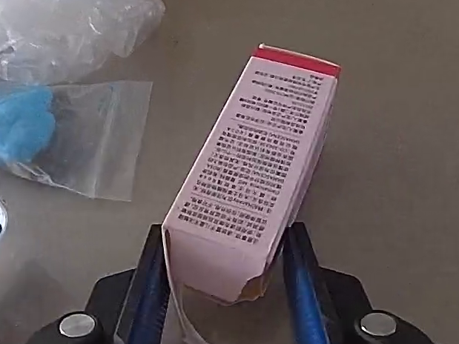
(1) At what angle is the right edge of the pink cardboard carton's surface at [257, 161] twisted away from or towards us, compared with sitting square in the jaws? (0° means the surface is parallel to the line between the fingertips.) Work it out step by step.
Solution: Normal (right, down, forward): x=-0.09, y=-0.55, z=-0.83
Line between the fingertips: x=1.00, y=0.00, z=0.01
Result: 5 degrees towards
